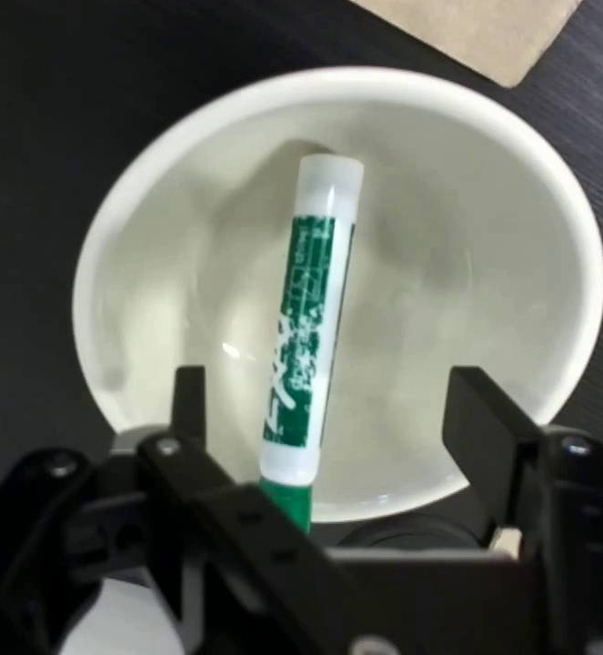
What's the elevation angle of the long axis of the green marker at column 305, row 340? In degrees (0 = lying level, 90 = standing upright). 25 degrees
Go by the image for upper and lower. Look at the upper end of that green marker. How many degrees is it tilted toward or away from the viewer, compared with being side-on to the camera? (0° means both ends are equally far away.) 7 degrees toward
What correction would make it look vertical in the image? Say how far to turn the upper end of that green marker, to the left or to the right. Turn it 8 degrees left
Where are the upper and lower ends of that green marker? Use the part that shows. column 332, row 154 and column 279, row 526
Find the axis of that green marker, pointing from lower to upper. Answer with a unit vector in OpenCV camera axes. [0.14, -0.99, -0.10]
